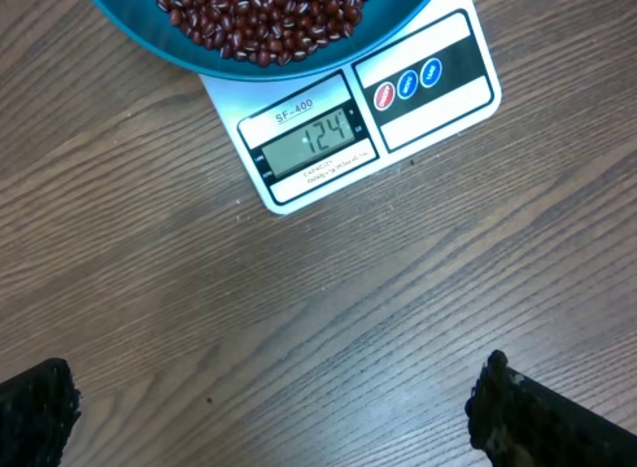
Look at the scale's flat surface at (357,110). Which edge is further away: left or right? Right
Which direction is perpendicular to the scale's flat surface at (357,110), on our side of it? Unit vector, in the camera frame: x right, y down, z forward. (0.09, 0.27, -0.96)
